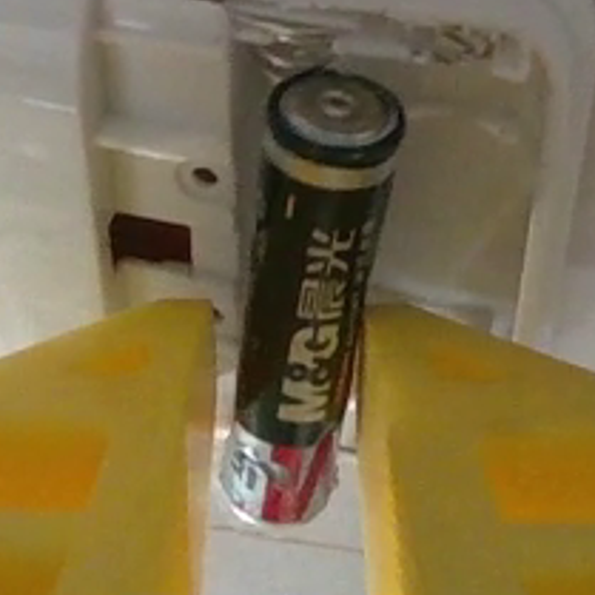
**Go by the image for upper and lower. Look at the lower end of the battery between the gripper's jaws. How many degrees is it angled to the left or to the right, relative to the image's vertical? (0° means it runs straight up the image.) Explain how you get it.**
Ends: lower (272, 525); upper (339, 70)
Result: 8° to the left

